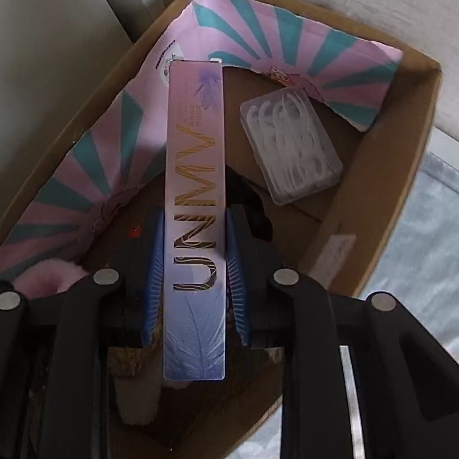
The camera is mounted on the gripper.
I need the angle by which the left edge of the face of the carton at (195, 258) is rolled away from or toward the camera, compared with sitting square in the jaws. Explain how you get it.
Normal (right, down, forward): (0.15, -0.04, -0.99)
Line between the fingertips: (0.99, -0.02, 0.12)
Result: Toward the camera by 2 degrees.
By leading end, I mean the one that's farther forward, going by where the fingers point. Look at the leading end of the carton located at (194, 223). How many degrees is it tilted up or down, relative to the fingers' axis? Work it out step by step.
Ends: upper (196, 59); lower (193, 384)
Axis, lower to upper (right, down, forward): (-0.01, -1.00, 0.03)
Fingers: (-0.11, -0.53, 0.84)
Result: Up by 56 degrees.
